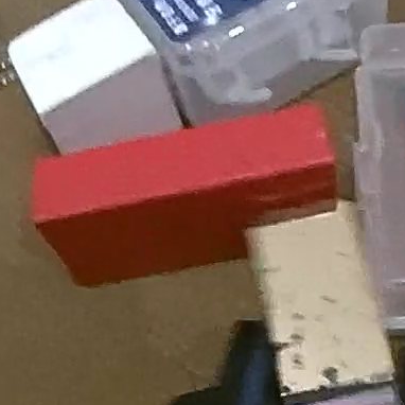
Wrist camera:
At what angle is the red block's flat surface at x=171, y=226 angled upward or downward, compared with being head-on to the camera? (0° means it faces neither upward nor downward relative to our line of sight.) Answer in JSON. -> {"direction": "down", "degrees": 54}
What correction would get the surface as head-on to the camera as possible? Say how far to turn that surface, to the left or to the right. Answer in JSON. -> {"turn": "left", "degrees": 5}
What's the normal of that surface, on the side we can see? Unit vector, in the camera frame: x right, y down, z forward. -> [0.08, 0.78, -0.62]
